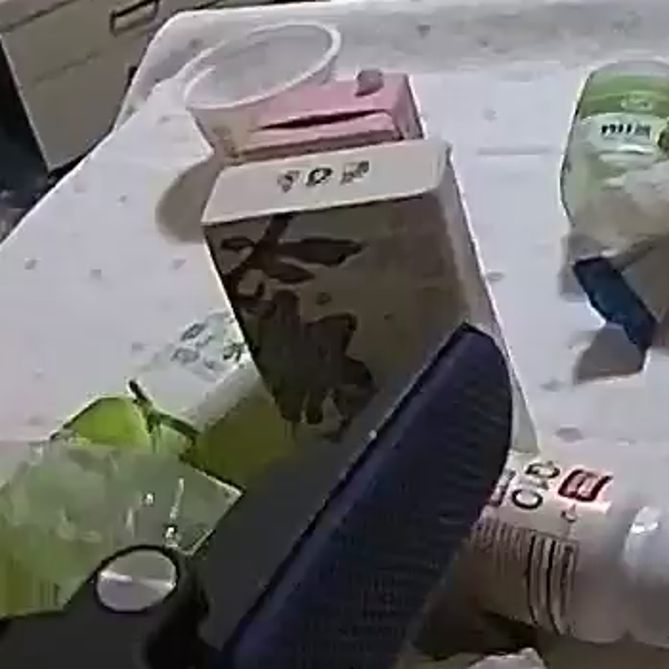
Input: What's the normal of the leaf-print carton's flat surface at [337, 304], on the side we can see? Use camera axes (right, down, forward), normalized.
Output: x=-0.16, y=0.61, z=-0.77
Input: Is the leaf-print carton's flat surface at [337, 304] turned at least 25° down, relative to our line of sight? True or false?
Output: true
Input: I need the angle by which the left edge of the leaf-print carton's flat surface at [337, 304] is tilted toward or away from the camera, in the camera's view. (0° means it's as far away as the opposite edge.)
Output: away by 12°
